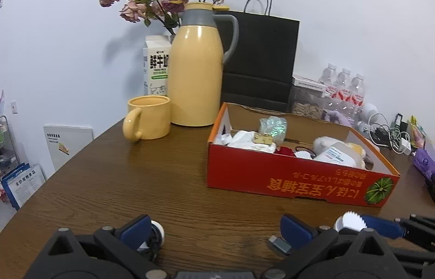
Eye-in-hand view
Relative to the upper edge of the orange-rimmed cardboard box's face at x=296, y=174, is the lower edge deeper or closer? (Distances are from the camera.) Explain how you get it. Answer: Normal (right, down, forward): [-0.13, 0.44, -0.89]
Result: deeper
